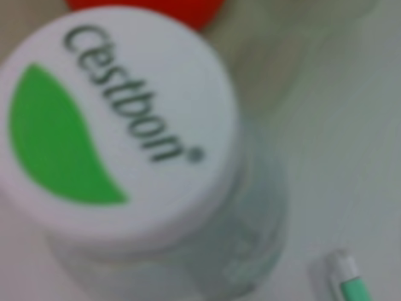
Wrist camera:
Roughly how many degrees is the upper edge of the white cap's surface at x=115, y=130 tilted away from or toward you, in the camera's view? 15° away
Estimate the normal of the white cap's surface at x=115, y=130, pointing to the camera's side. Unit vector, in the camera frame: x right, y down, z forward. [-0.06, -0.21, -0.98]
